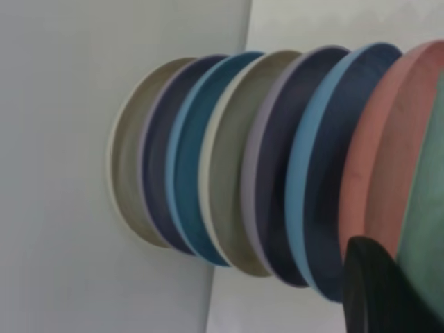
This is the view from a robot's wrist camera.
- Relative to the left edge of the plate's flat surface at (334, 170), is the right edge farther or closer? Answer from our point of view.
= farther
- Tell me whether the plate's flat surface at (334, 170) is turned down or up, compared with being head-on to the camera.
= down
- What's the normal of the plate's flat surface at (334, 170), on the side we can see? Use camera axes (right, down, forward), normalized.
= [0.68, 0.12, -0.73]
